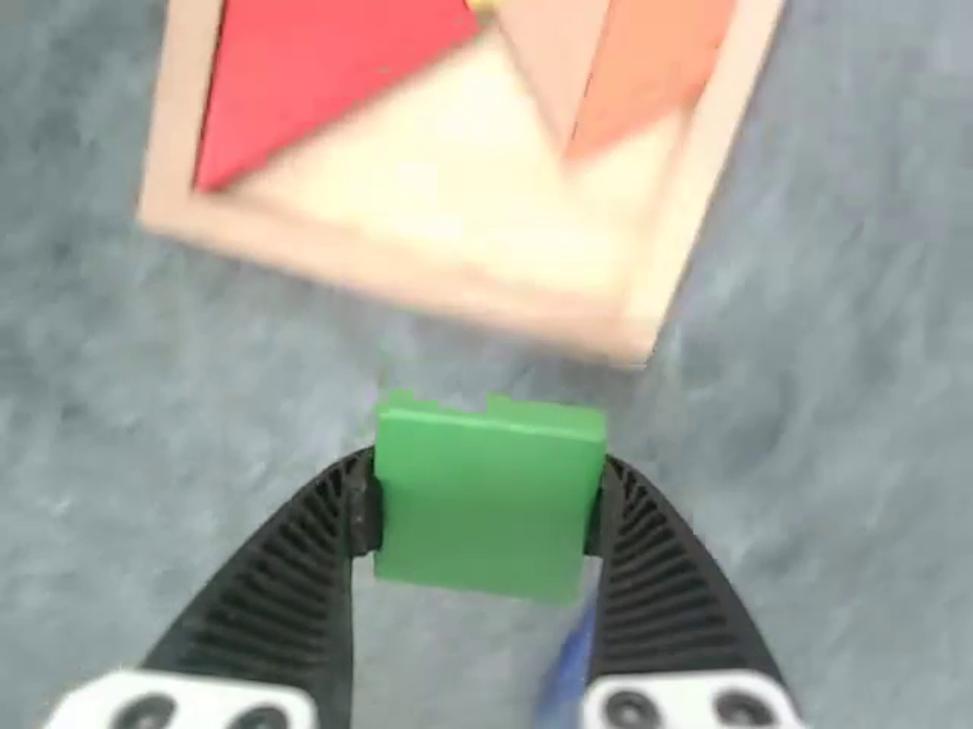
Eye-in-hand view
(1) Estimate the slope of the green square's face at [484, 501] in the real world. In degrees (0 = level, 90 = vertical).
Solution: 9 deg
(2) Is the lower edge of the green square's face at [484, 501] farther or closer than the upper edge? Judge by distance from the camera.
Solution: farther
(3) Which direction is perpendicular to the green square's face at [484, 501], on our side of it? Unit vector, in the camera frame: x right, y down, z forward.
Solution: [-0.06, 0.37, -0.93]
